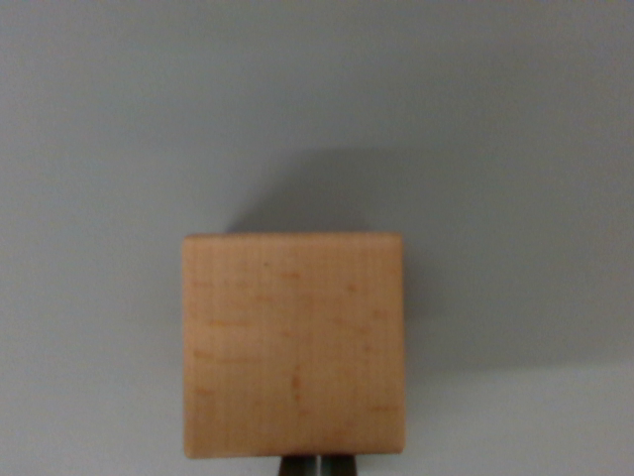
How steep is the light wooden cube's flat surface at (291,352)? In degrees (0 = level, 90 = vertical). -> 0°
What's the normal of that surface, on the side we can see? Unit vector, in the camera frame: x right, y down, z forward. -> x=0.01, y=0.00, z=-1.00
